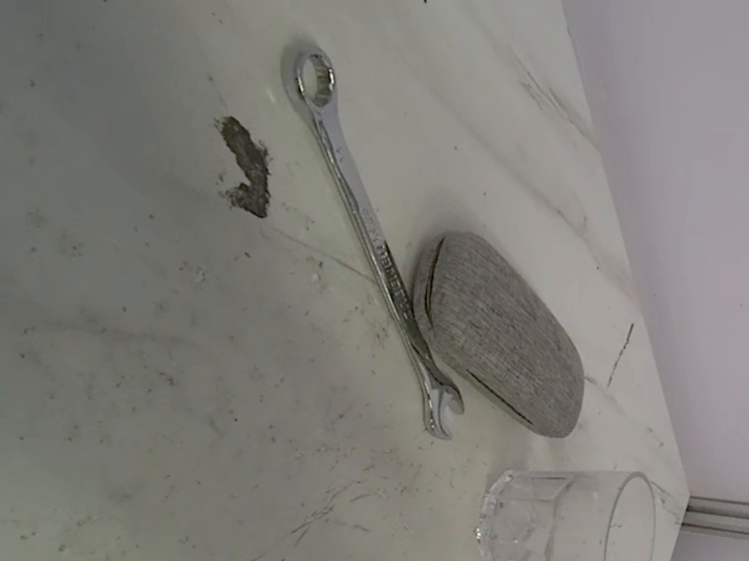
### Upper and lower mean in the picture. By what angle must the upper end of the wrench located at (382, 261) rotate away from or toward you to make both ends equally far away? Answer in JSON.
{"turn": "away", "degrees": 23}

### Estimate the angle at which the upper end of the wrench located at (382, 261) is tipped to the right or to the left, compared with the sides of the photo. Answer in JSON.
{"direction": "left", "degrees": 23}

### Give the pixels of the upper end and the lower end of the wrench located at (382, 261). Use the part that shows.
(292, 50) and (455, 435)

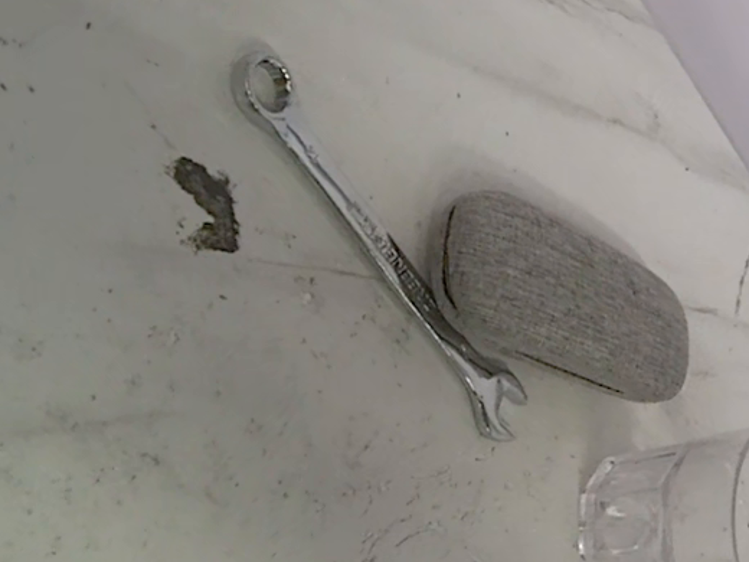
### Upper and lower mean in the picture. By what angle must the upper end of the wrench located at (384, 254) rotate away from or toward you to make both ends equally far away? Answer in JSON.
{"turn": "away", "degrees": 21}

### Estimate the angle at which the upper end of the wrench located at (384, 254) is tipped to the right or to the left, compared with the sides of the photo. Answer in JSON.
{"direction": "left", "degrees": 38}

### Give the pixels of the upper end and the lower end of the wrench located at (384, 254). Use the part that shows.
(234, 61) and (520, 429)

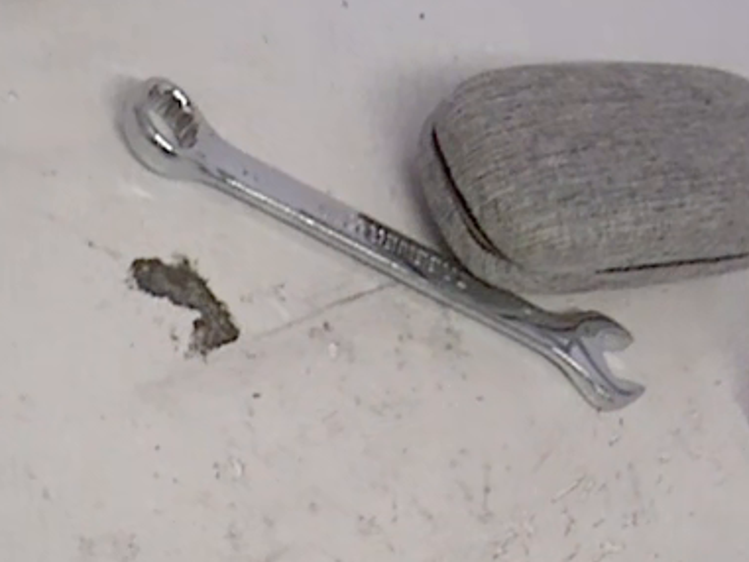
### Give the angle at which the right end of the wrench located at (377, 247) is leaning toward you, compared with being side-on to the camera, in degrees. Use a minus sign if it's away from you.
-27

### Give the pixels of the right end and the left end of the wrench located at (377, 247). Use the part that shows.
(645, 386) and (113, 109)

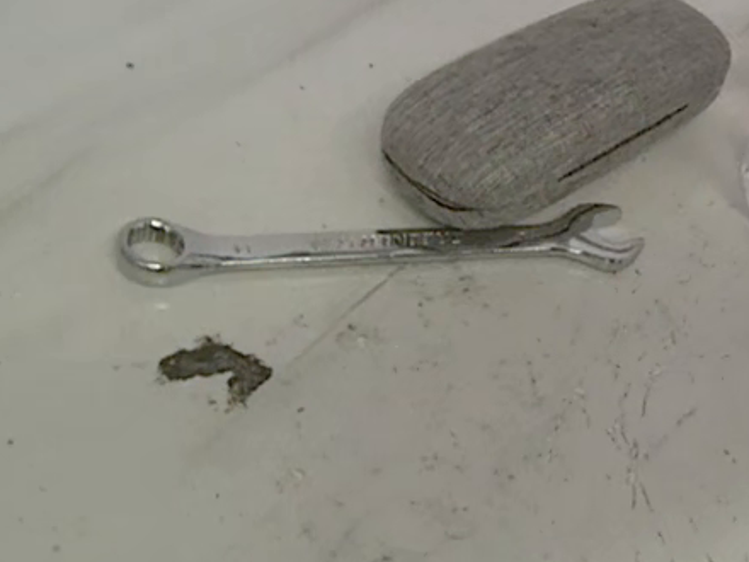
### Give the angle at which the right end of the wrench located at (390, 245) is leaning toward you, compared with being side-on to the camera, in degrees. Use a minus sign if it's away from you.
-12

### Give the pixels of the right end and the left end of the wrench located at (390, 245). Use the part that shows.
(640, 234) and (116, 258)

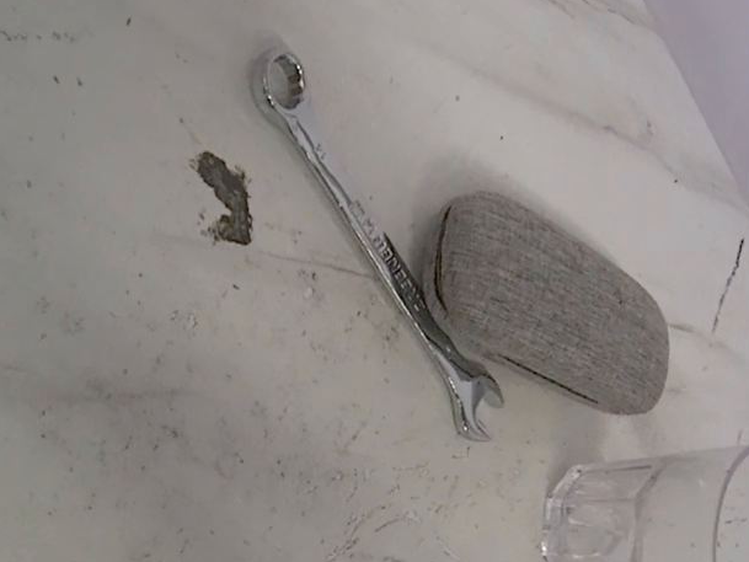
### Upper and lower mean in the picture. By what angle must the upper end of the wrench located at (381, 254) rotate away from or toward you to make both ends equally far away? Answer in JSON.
{"turn": "away", "degrees": 21}

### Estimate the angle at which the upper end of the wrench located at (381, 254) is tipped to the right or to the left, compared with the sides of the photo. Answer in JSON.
{"direction": "left", "degrees": 33}

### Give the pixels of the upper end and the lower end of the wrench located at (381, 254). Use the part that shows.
(255, 61) and (496, 432)

